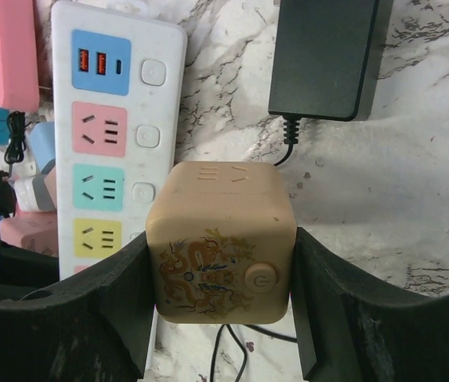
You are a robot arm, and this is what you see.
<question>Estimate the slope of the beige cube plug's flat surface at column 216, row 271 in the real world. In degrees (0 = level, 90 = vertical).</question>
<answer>36°</answer>
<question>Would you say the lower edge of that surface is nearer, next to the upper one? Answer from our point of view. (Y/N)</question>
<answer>N</answer>
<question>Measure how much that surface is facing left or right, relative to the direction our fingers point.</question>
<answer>1° right</answer>
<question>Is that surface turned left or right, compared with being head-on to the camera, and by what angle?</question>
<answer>4° left</answer>
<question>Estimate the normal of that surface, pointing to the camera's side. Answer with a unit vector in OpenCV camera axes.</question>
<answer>[-0.04, 0.38, -0.93]</answer>
